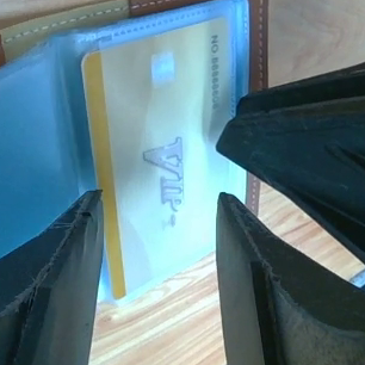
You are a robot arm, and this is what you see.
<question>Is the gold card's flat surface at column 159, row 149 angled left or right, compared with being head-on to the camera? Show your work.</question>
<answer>Normal (right, down, forward): (0.62, 0.40, -0.67)
Result: Right</answer>
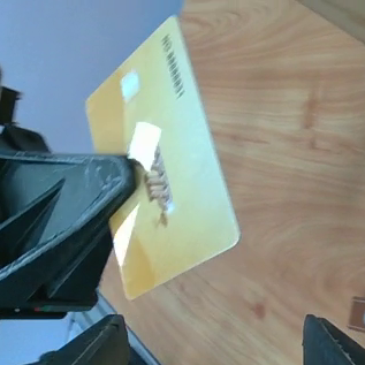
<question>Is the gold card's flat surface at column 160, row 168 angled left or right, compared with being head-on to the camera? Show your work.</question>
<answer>Normal (right, down, forward): (-0.69, -0.18, -0.70)
Result: Left</answer>
